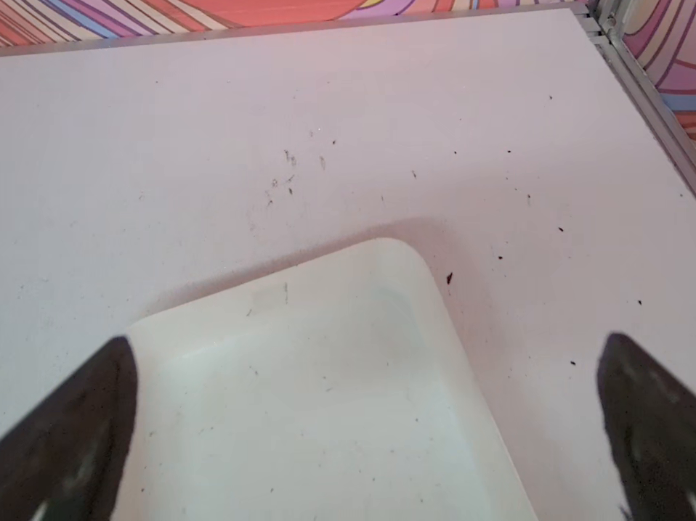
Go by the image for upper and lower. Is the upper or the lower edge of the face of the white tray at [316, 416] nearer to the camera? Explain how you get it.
Normal (right, down, forward): x=-0.05, y=-0.46, z=-0.89
Result: The lower edge.

